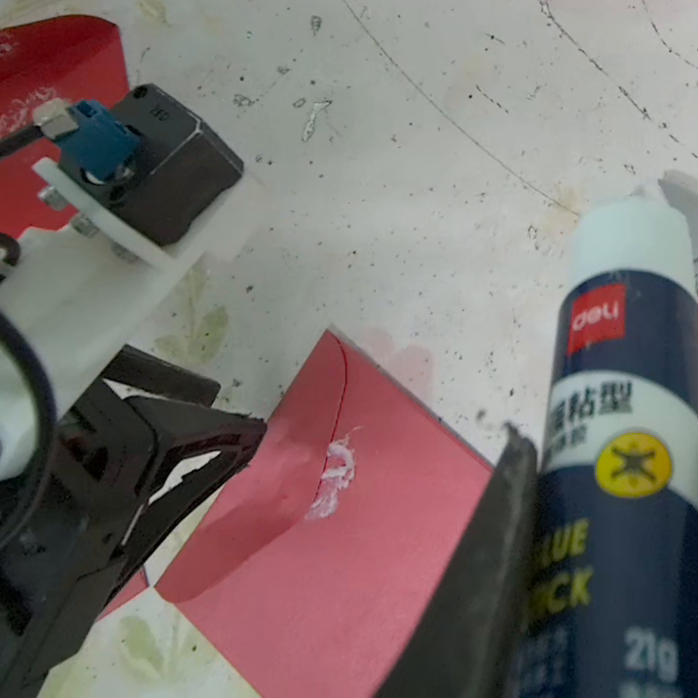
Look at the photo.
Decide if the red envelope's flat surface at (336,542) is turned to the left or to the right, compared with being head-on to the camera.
left

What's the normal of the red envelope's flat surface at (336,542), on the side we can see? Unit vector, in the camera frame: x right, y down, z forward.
(-0.47, -0.01, -0.88)

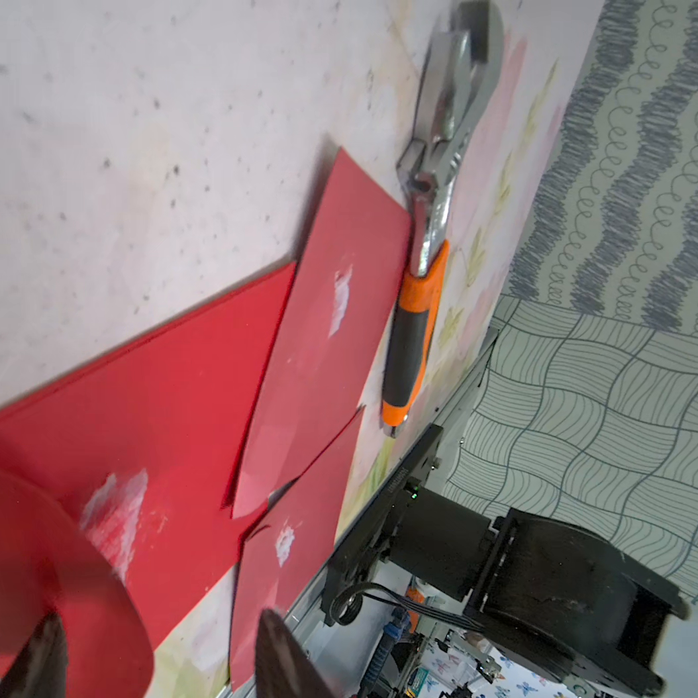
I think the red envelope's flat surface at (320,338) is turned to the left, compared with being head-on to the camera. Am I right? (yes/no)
no

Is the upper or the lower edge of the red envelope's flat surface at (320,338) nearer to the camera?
upper

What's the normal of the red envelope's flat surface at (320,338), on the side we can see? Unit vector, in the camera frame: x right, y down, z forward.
(0.90, 0.31, -0.31)

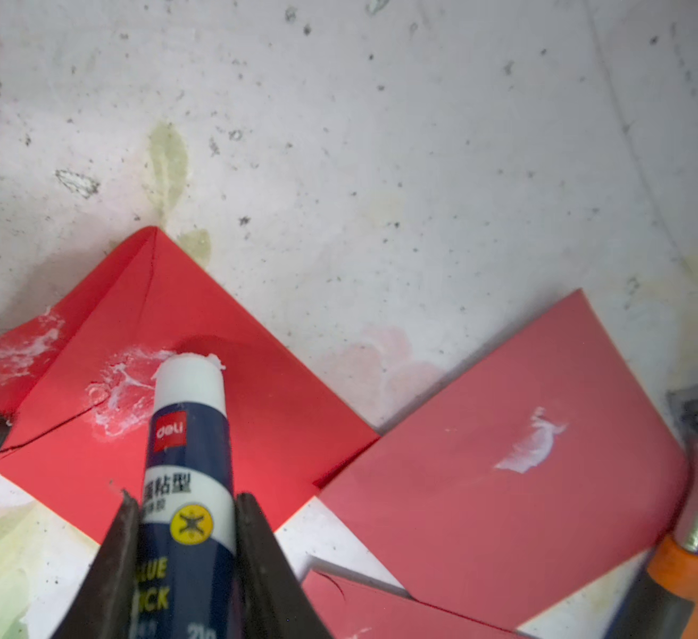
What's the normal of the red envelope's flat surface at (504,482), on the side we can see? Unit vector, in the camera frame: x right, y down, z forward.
(0.38, 0.26, -0.89)

